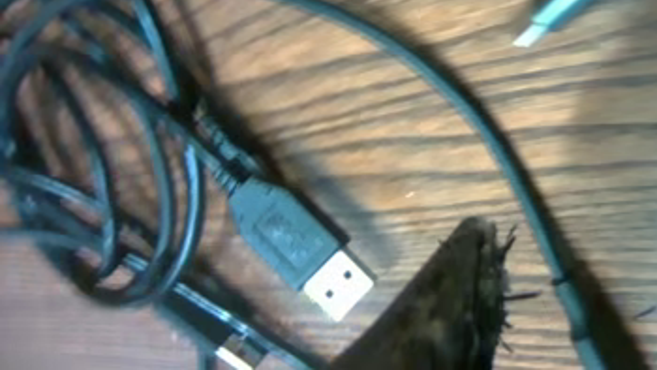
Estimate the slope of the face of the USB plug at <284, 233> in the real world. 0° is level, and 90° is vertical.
10 deg
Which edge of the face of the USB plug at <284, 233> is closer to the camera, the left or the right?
the right edge
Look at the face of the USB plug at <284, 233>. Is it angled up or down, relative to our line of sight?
down
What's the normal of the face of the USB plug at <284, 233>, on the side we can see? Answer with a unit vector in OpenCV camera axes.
(-0.54, 0.49, -0.68)
